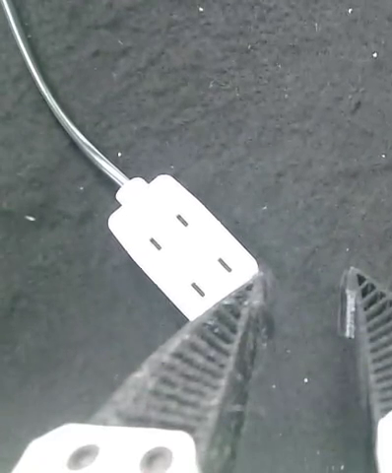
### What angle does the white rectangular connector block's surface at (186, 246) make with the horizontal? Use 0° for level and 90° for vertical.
4 deg

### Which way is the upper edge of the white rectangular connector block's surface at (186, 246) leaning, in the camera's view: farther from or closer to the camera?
farther

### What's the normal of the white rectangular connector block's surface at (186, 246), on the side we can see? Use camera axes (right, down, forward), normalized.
[-0.19, -0.21, -0.96]

